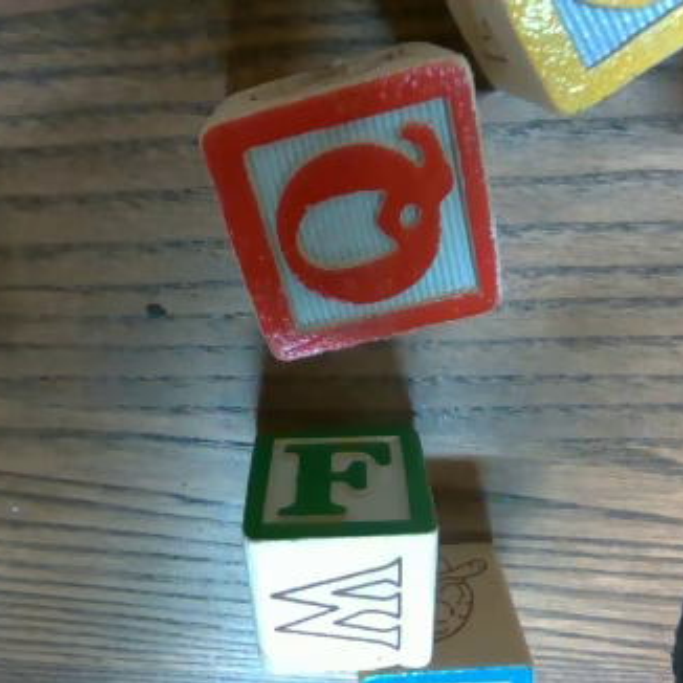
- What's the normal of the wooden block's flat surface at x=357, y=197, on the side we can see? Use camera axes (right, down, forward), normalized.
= x=0.04, y=0.43, z=-0.90
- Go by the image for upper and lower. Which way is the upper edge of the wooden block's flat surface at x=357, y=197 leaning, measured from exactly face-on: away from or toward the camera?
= Toward
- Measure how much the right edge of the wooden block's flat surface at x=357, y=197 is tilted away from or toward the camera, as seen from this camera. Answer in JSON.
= {"direction": "away", "degrees": 4}
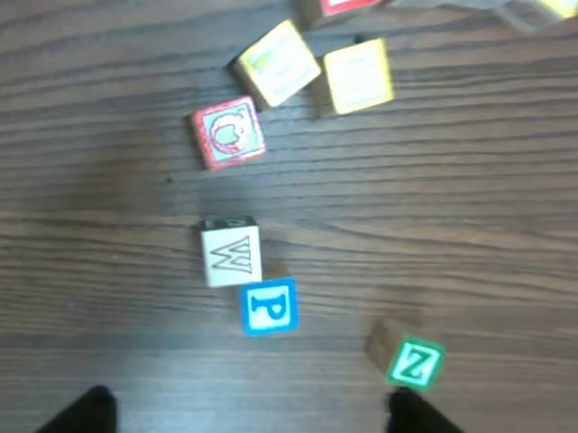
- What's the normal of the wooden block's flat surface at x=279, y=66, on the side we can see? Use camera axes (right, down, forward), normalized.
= x=0.19, y=0.17, z=-0.97
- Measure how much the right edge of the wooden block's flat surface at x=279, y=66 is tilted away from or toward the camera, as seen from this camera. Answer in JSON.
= {"direction": "away", "degrees": 10}
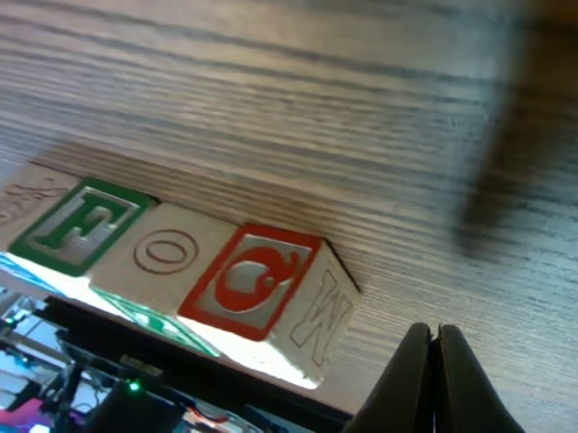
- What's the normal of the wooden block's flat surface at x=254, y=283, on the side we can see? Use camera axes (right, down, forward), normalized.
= x=-0.39, y=-0.62, z=-0.69
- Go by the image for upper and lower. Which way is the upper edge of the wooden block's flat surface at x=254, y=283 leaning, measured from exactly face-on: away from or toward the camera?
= Away
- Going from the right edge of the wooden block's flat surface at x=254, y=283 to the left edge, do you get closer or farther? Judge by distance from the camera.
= Farther
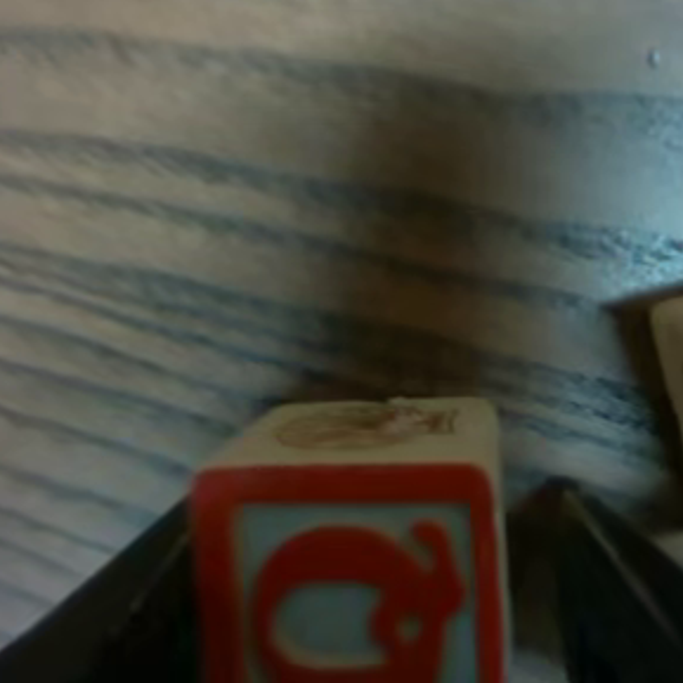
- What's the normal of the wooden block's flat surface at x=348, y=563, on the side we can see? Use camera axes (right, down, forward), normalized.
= x=-0.14, y=0.10, z=-0.99
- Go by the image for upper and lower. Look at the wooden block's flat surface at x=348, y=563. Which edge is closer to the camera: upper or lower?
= The upper edge
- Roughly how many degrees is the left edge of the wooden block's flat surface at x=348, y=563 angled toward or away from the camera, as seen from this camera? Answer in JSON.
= {"direction": "away", "degrees": 8}
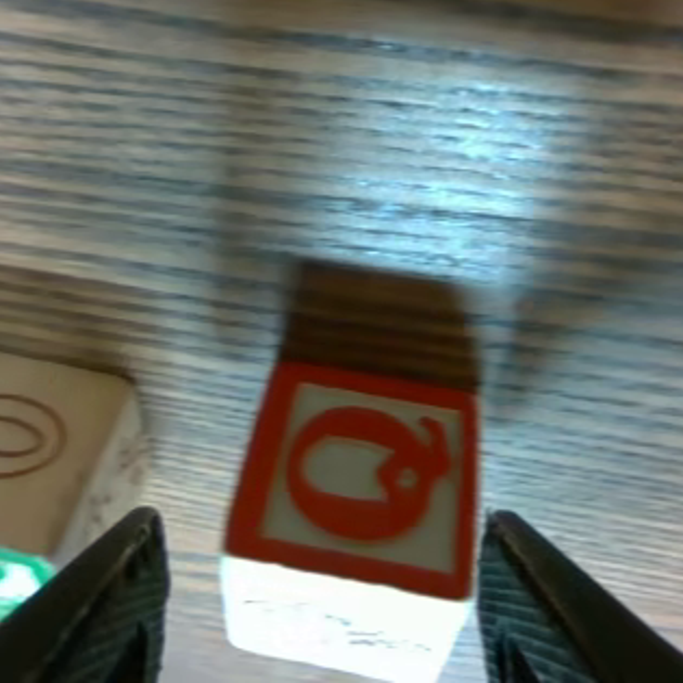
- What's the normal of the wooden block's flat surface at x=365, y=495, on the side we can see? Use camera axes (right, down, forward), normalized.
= x=0.07, y=-0.60, z=-0.80
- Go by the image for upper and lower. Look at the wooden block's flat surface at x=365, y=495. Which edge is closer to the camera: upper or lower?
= The lower edge
